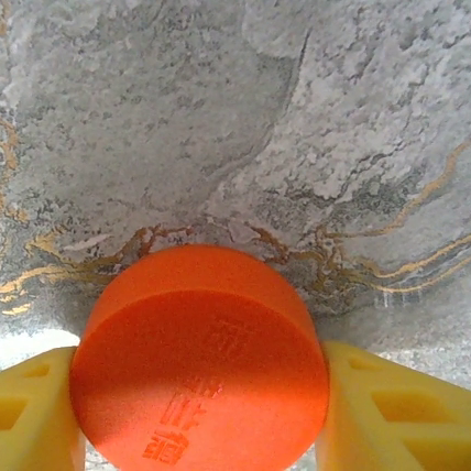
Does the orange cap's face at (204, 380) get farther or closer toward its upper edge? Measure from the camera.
Closer.

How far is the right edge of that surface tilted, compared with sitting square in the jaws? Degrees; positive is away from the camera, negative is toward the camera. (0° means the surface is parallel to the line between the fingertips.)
-1

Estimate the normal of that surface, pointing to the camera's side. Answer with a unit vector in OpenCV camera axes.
[0.07, 0.38, -0.92]

